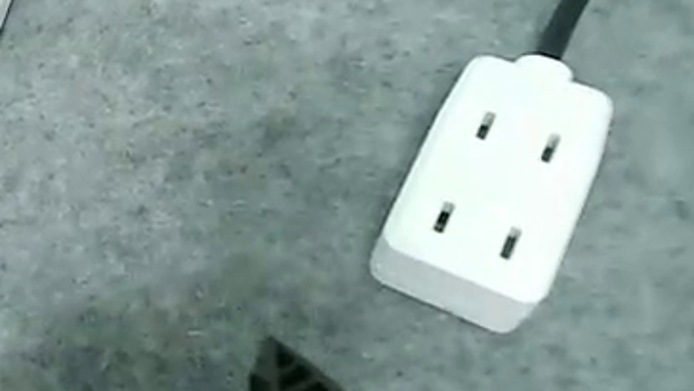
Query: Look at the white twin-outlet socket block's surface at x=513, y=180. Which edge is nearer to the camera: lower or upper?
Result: lower
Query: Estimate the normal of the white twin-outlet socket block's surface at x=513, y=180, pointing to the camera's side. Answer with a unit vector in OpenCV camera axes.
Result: [0.11, -0.45, -0.88]
